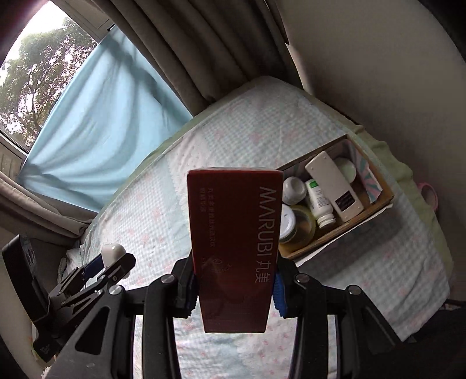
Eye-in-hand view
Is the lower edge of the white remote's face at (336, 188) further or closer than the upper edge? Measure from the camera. further
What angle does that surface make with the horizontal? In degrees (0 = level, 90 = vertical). 34 degrees
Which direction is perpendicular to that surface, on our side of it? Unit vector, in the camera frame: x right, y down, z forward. (-0.44, 0.19, -0.88)
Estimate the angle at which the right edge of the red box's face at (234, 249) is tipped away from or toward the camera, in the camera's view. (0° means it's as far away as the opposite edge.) 0 degrees
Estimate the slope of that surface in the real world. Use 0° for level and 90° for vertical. 42 degrees
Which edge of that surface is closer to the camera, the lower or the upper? upper
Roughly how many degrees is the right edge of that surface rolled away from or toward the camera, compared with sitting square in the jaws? 0 degrees
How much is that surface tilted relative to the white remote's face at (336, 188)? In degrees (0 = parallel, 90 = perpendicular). 26 degrees
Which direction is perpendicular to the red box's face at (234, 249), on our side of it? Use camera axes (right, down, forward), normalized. (0.00, 0.15, -0.99)
